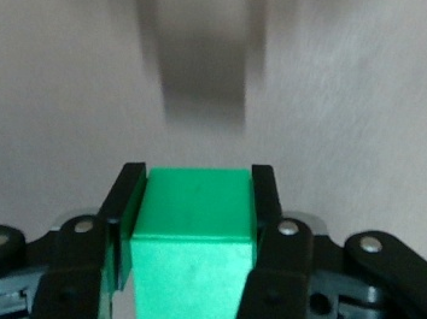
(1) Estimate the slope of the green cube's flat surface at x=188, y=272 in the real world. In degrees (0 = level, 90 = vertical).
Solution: 11 degrees
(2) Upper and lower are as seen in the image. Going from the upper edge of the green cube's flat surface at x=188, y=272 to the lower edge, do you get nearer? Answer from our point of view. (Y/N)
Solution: N
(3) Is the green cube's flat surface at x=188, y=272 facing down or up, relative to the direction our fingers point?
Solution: down
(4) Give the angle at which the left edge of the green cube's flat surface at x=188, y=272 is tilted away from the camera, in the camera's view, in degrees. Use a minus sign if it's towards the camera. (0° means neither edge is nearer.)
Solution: 4
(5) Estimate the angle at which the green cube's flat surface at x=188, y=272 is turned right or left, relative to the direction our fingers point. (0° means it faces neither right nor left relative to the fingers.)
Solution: 0 degrees
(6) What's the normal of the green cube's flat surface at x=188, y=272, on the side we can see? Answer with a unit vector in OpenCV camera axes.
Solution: x=-0.02, y=0.51, z=-0.86
